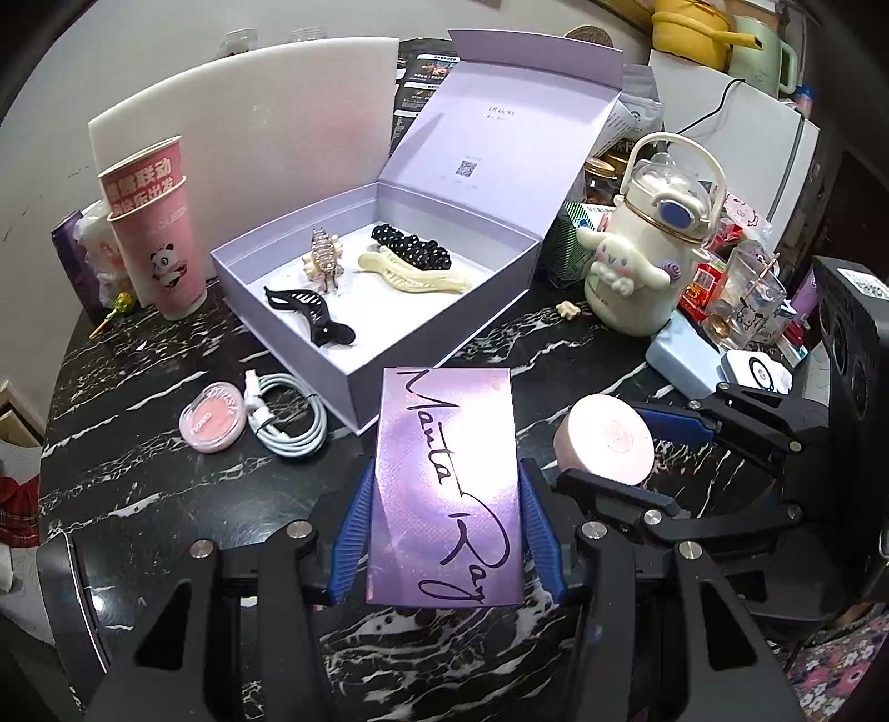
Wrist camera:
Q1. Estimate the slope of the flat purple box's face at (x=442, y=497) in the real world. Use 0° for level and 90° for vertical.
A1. 9 degrees.

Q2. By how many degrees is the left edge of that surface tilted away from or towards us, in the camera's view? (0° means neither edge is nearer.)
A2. 2 degrees towards.

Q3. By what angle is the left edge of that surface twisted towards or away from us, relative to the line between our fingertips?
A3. 1 degree towards.

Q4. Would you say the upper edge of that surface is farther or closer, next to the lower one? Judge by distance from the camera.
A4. Farther.

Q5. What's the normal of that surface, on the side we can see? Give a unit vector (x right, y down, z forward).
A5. (0.04, -0.55, -0.83)

